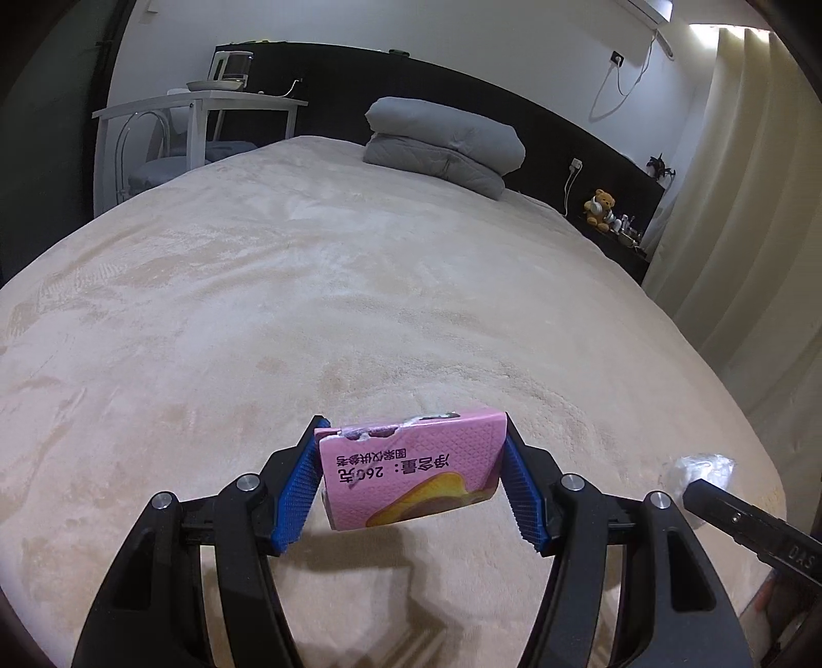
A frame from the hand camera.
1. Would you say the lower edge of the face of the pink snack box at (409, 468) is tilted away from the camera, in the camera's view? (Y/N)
Y
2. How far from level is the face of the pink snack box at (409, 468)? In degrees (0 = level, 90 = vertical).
59 degrees
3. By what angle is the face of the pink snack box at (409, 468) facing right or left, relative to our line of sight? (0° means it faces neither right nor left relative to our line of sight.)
Right by 16 degrees
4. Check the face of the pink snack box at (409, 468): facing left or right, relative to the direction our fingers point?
Right
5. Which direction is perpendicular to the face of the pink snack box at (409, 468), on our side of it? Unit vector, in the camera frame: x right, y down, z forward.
(0.23, 0.15, -0.96)
